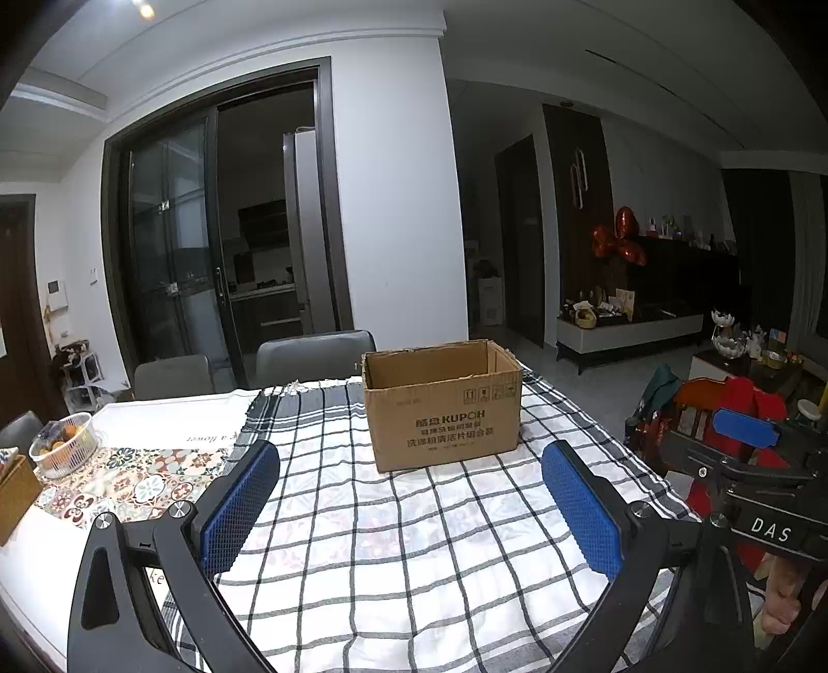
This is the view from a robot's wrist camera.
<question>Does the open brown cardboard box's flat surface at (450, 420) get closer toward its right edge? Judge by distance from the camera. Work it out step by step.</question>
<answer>Normal (right, down, forward): (0.13, 0.31, -0.94)
Result: no</answer>
